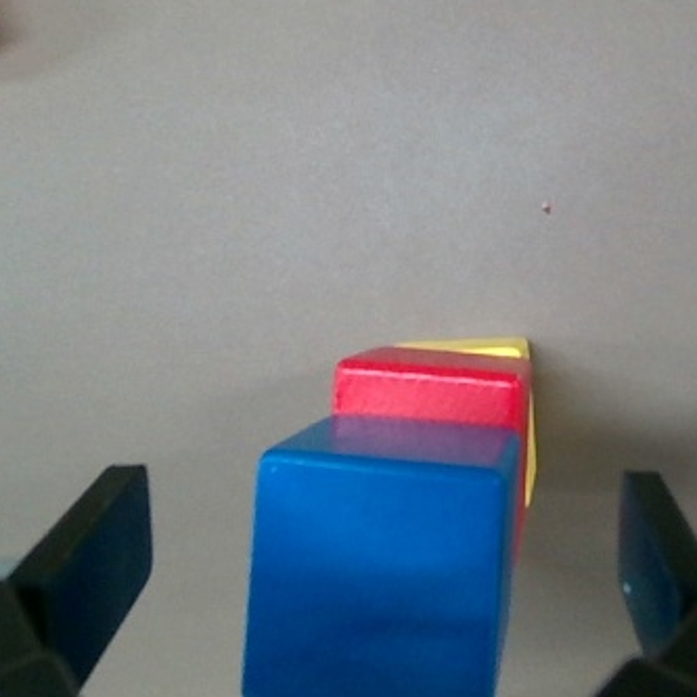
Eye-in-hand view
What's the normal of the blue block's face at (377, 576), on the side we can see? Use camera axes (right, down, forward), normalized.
x=-0.25, y=0.05, z=-0.97
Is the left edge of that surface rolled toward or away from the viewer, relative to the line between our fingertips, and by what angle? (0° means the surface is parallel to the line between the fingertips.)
8° away.
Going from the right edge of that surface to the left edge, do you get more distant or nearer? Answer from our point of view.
More distant.
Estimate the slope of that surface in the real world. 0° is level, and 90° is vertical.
2°.
